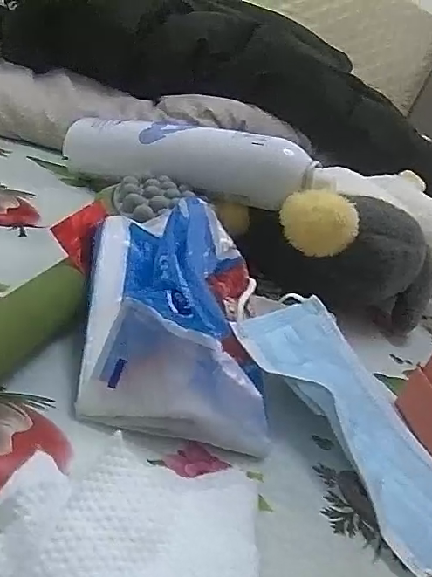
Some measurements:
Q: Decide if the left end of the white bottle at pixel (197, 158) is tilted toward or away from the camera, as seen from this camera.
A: away
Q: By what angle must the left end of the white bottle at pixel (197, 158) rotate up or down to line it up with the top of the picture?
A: turn it 10° down
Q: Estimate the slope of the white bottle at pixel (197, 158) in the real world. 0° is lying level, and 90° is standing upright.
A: 18°
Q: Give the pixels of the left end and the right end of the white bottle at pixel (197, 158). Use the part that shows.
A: (63, 141) and (328, 187)
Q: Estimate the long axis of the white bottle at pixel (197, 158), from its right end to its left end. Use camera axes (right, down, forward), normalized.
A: (-0.88, -0.26, 0.40)
